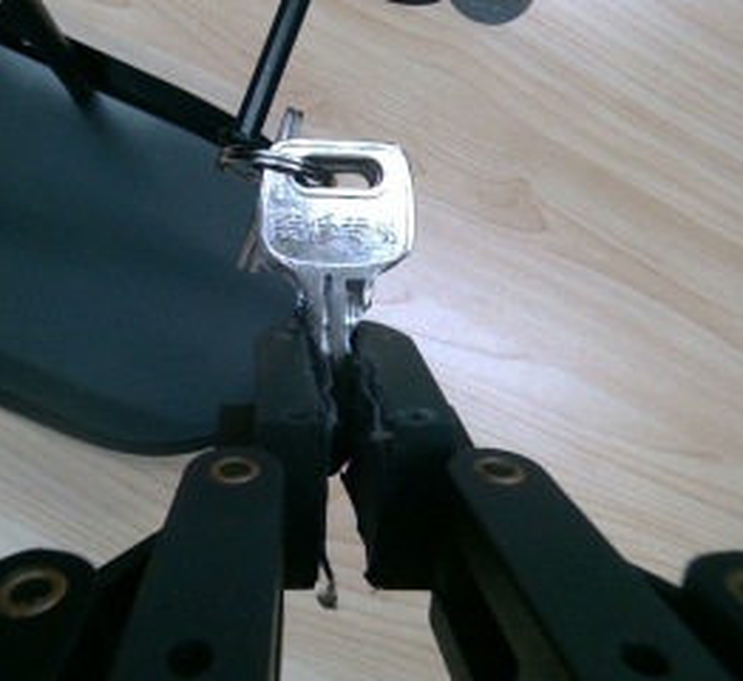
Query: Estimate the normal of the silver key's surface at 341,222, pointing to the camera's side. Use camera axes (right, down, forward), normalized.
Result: x=0.16, y=-0.12, z=-0.98
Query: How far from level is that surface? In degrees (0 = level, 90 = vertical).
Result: 7 degrees
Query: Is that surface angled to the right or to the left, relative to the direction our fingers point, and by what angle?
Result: 0 degrees
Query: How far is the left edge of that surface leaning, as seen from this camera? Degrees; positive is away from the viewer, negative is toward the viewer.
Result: -6
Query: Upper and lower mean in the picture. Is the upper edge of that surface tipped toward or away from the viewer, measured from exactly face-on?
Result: away from the viewer
